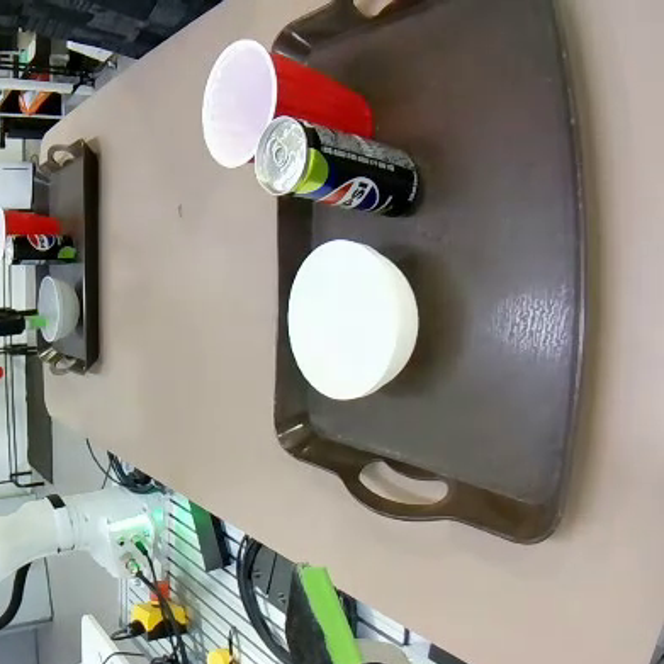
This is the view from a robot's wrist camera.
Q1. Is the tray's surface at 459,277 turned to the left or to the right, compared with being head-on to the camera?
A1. To the left.

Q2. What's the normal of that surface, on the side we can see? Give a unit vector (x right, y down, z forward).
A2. x=-0.73, y=0.01, z=-0.68

